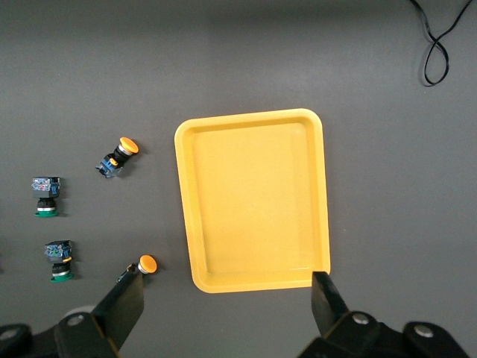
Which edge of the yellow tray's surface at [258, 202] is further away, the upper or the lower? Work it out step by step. Normal (right, down, forward): x=-0.05, y=0.13, z=-0.99
Result: the lower edge
